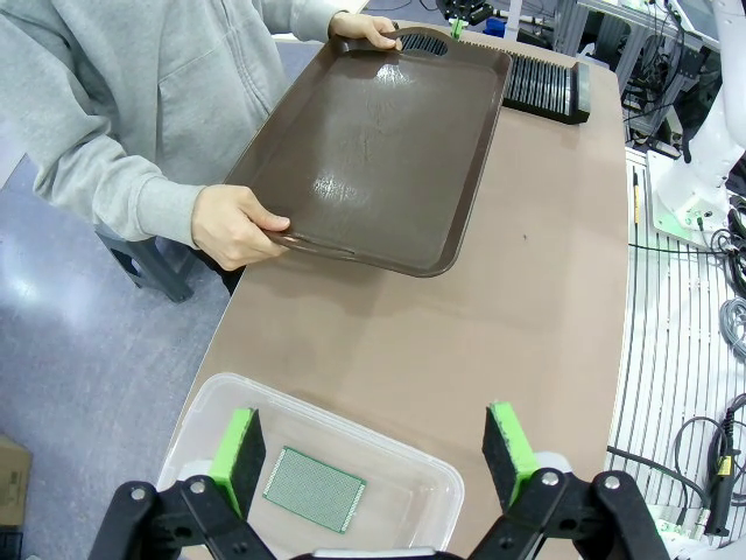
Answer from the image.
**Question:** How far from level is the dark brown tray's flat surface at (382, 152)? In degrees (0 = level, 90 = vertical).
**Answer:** 7 deg.

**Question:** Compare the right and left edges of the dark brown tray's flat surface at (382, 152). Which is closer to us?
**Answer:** The right edge.

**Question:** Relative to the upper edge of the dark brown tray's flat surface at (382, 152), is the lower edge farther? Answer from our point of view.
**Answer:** No.

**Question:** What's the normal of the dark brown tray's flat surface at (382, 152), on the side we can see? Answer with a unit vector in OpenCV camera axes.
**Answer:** (-0.17, -0.42, -0.89)

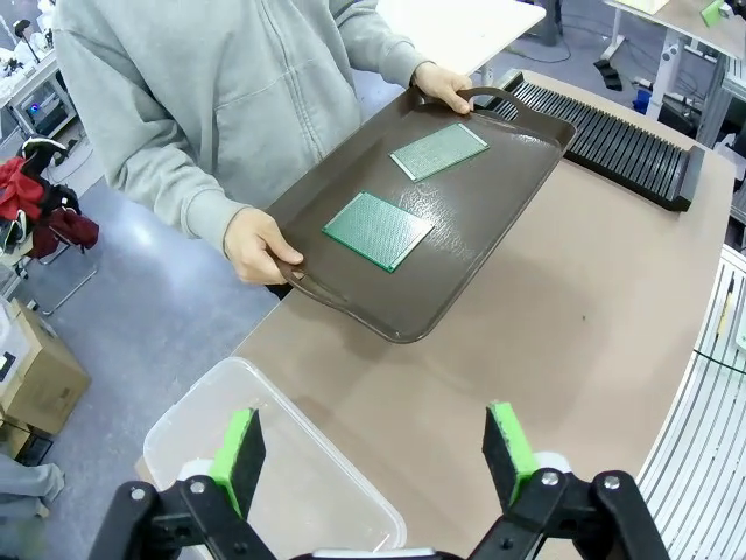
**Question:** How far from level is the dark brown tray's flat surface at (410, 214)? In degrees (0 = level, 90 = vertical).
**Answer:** 6 deg.

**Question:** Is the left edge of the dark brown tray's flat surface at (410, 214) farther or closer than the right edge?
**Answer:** Farther.

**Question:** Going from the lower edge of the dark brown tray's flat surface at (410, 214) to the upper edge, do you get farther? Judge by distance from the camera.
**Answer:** Yes.

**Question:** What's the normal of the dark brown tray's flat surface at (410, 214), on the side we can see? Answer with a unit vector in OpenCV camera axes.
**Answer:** (-0.26, -0.56, -0.79)

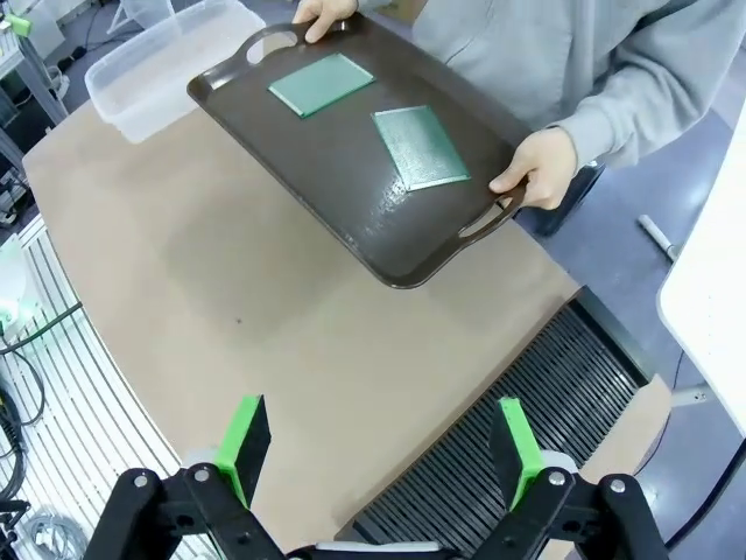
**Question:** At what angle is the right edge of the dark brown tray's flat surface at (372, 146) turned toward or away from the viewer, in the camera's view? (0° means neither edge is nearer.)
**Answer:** Away from the viewer by 7 deg.

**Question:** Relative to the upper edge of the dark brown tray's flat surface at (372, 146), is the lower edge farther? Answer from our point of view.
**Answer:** No.

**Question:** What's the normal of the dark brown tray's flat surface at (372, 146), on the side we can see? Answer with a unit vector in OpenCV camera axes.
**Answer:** (0.09, -0.38, -0.92)

